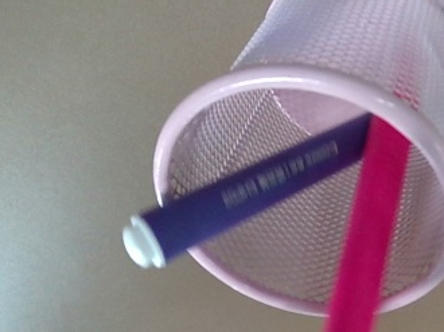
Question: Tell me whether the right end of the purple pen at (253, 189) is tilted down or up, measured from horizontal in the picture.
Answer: Up.

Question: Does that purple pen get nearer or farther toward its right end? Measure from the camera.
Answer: Farther.

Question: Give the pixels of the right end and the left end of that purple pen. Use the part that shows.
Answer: (377, 129) and (127, 252)

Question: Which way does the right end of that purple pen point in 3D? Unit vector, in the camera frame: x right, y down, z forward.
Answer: (0.84, -0.39, 0.37)

